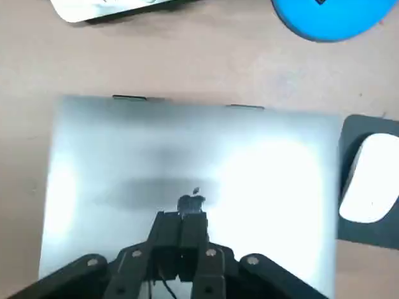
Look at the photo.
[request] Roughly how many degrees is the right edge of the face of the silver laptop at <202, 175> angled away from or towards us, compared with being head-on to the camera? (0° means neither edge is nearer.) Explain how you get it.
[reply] Normal (right, down, forward): x=-0.01, y=-0.12, z=-0.99
Result: 0°
